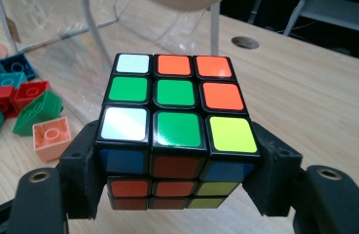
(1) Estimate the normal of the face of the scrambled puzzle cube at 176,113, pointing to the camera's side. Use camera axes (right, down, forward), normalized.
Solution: [0.15, -0.60, -0.78]
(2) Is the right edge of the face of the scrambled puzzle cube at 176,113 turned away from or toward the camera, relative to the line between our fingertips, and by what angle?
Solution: away by 3 deg
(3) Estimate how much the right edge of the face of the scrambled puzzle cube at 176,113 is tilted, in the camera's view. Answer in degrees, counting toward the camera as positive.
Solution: -10
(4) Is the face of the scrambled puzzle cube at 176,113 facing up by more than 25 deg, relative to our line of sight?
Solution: yep
